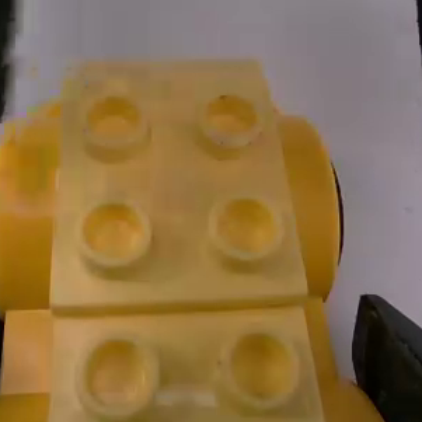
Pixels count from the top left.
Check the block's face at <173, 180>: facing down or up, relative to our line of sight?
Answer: up
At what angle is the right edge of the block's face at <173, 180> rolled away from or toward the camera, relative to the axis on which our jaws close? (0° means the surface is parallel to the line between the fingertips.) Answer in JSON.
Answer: {"direction": "away", "degrees": 3}
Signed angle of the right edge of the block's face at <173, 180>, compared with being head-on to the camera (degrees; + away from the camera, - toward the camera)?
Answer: 2
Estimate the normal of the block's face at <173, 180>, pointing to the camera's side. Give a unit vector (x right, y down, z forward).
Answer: x=0.09, y=-0.35, z=-0.93
